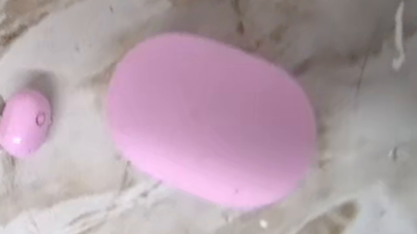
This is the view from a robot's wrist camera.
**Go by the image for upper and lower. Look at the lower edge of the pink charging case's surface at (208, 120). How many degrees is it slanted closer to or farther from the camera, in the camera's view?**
1 degree farther from the camera.

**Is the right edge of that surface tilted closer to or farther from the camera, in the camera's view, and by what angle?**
5 degrees closer to the camera.

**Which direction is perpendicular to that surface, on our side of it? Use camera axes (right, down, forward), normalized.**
x=-0.08, y=0.00, z=-1.00

